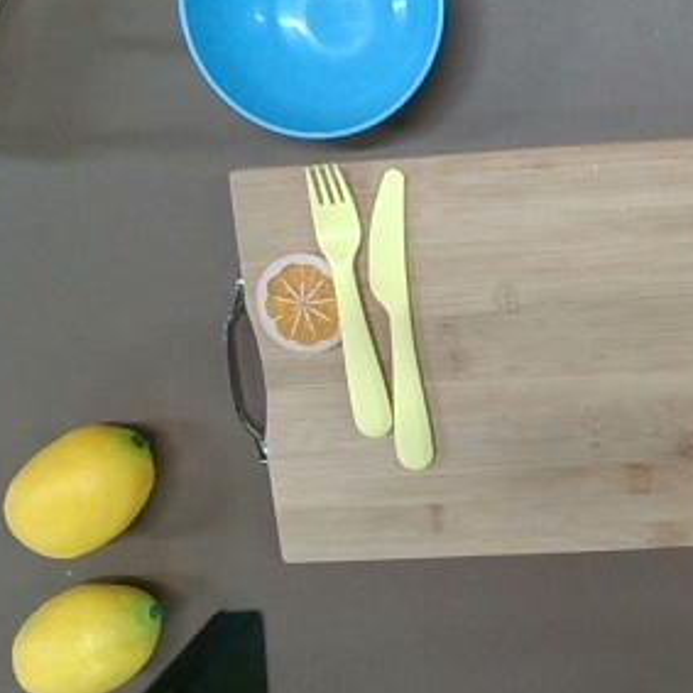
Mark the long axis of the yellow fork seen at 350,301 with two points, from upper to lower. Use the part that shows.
325,164 and 375,437
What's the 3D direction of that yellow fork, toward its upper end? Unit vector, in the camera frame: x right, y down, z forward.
x=-0.18, y=-0.96, z=-0.19
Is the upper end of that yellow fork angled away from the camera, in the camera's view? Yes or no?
no
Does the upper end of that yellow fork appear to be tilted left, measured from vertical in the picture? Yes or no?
yes
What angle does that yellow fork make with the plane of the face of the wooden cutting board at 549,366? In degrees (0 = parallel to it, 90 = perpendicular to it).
1 deg
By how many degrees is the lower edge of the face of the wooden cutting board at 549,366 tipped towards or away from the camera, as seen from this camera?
16 deg away from the camera
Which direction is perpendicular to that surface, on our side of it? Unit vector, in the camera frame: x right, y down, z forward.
x=-0.29, y=0.26, z=-0.92
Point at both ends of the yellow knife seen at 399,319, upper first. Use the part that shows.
380,170 and 418,469
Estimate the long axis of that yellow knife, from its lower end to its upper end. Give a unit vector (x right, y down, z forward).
x=-0.14, y=-0.97, z=-0.21
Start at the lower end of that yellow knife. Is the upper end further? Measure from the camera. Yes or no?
no
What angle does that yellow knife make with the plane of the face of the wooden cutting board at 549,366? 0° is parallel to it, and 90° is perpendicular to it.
1 deg
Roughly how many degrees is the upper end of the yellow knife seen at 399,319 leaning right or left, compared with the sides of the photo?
7 deg left
